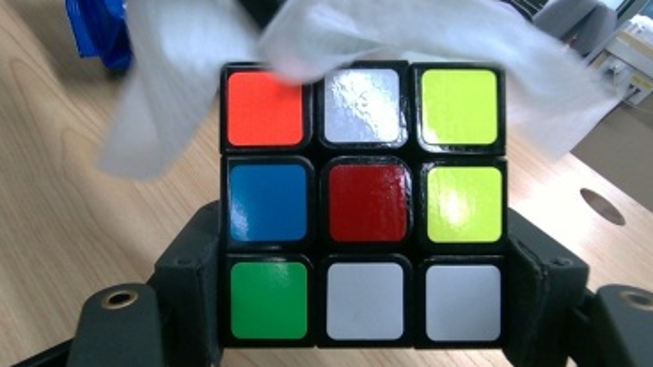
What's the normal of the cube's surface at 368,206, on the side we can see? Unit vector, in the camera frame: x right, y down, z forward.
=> x=0.04, y=0.00, z=-1.00
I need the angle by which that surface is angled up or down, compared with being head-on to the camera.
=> Down by 4 degrees.
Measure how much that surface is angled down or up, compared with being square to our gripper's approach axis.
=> Up by 15 degrees.
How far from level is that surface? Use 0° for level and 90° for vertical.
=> 53 degrees.
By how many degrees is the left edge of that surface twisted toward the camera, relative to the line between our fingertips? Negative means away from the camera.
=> 1
